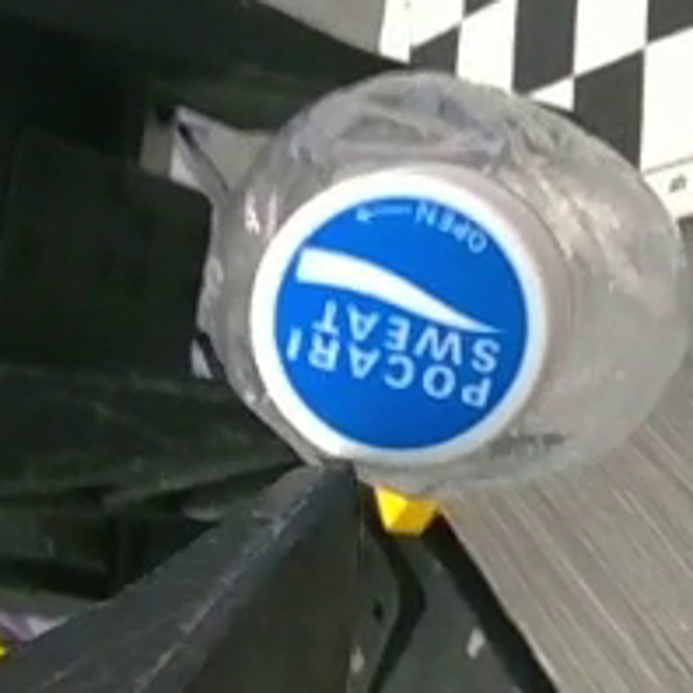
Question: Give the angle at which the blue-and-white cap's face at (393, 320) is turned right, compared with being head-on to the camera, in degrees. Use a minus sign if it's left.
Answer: -6

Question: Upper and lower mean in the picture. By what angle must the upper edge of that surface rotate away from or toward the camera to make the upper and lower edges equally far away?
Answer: Turn it 4° away from the camera.

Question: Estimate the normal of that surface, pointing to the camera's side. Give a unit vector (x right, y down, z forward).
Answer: x=-0.14, y=0.09, z=-0.99

